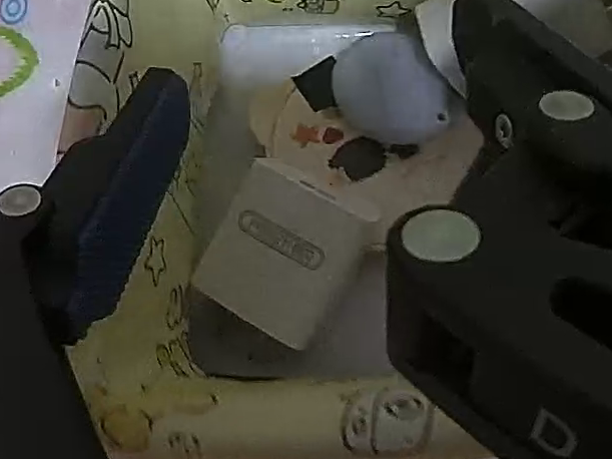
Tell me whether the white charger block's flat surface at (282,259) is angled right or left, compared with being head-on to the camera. Left
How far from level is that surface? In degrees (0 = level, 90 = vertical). 16 deg
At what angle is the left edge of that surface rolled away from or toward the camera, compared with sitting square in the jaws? 6 deg away
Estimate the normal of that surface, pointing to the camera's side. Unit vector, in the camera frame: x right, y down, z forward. [-0.19, 0.03, -0.98]
